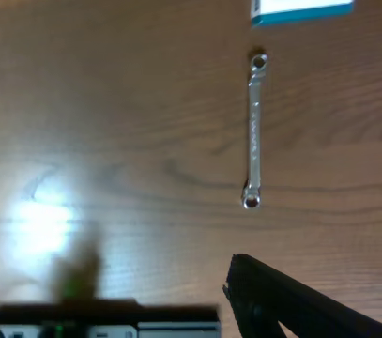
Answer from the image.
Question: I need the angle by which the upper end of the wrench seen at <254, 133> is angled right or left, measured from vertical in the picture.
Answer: 1 degree right

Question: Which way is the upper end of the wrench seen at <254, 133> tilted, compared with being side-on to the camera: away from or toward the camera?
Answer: Toward the camera

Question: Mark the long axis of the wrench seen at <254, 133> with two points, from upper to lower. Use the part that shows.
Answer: <255, 55> and <253, 209>

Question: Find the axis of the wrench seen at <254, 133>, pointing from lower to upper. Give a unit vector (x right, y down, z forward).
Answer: (-0.03, -0.96, -0.26)

